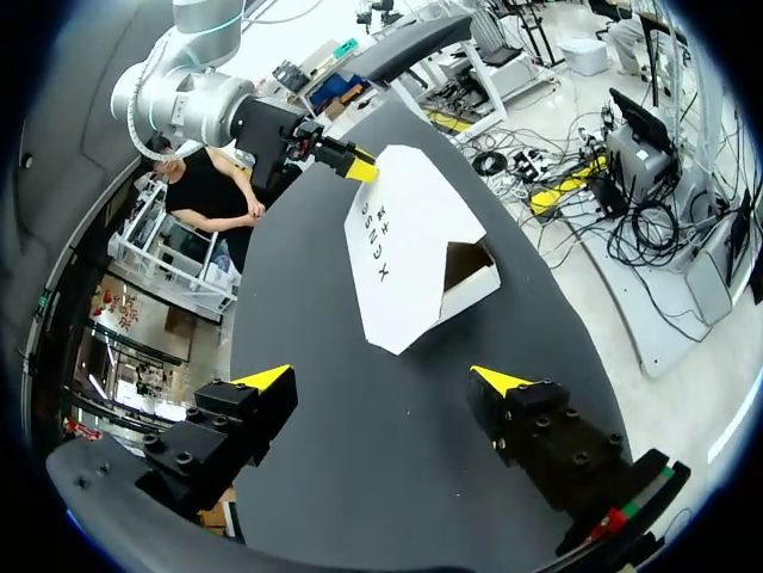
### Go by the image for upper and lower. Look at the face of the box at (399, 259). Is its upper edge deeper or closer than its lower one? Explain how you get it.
Normal (right, down, forward): (-0.86, -0.14, -0.50)
Result: deeper

